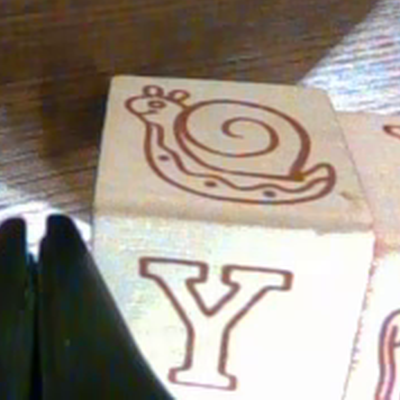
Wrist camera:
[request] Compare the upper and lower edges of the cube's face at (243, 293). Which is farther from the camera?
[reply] lower
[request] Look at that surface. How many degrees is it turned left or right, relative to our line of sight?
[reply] right by 7°
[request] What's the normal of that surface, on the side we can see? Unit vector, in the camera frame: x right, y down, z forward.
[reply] (0.05, 0.60, -0.80)
